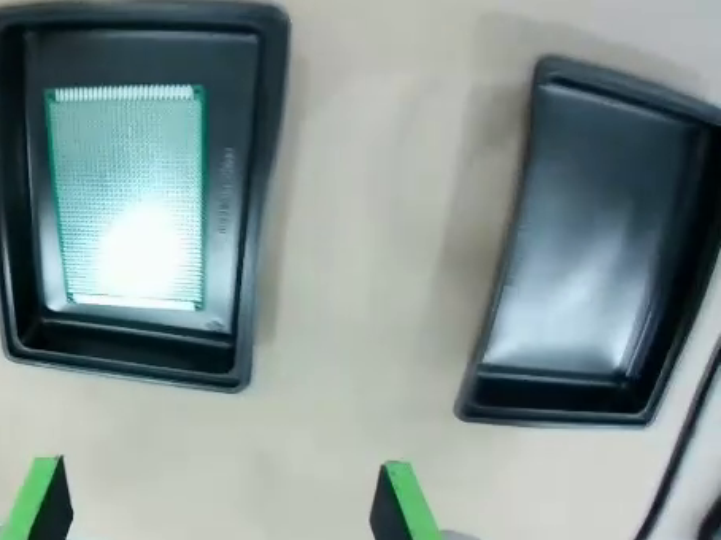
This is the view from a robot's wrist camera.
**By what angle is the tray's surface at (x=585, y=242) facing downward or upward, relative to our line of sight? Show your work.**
Normal (right, down, forward): (0.09, 0.41, -0.91)
Result: Down by 24°

